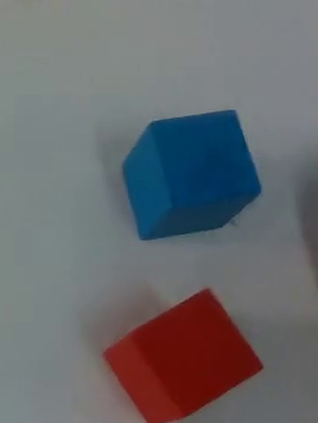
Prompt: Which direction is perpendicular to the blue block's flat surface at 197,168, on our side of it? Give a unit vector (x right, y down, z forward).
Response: x=0.30, y=-0.39, z=-0.87

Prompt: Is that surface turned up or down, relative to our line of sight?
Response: Up

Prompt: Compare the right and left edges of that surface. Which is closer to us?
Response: The left edge

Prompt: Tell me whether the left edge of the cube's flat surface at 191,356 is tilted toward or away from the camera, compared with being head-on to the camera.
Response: Toward the camera

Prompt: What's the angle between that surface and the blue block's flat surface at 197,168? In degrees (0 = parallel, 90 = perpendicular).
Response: 2 deg

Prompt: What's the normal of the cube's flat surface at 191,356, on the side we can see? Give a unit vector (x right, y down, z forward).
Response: x=0.32, y=-0.40, z=-0.86

